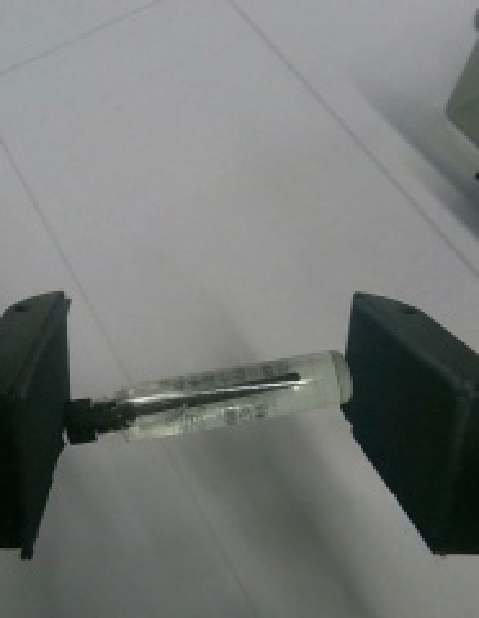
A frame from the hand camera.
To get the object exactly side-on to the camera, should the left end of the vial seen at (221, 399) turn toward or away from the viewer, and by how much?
Turn it 10 degrees away from the viewer.
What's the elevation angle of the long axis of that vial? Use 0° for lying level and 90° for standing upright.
6 degrees.
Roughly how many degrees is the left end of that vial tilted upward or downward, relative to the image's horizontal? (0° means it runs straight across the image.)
11 degrees downward.
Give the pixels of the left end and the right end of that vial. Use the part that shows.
(96, 422) and (350, 375)
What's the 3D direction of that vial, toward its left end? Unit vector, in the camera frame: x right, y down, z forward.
[-0.96, 0.17, -0.22]
